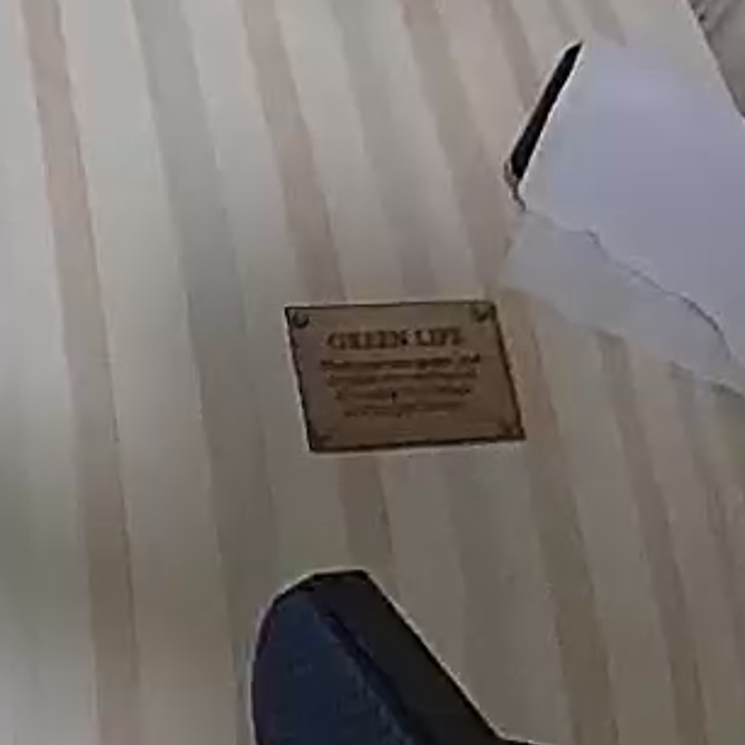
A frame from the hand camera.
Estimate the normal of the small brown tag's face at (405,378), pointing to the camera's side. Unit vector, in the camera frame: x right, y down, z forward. (0.33, -0.46, -0.83)
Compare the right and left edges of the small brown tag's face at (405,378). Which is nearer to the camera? The left edge
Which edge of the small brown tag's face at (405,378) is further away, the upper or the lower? The upper edge
